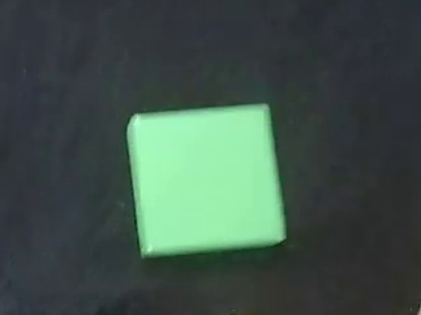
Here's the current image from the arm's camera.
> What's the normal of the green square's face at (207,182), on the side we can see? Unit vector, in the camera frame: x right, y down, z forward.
x=0.22, y=-0.27, z=-0.94
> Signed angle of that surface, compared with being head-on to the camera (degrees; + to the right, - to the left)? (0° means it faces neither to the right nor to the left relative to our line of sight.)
13
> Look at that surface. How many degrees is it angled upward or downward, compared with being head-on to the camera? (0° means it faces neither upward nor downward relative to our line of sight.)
14° up
